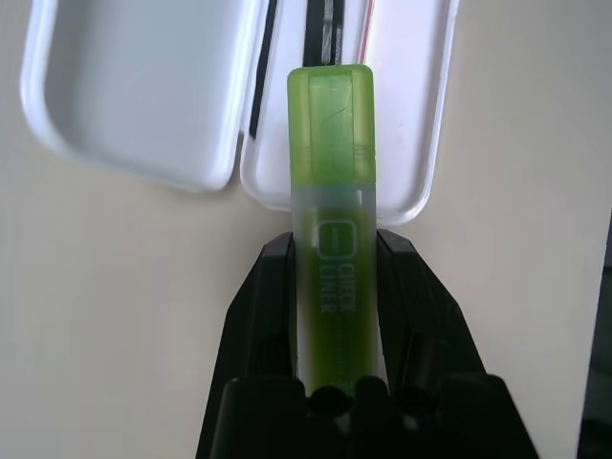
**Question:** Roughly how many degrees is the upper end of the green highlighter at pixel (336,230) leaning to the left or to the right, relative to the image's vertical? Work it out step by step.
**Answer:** Ends: upper (328,66); lower (344,395)
Result: Left by 3 degrees.

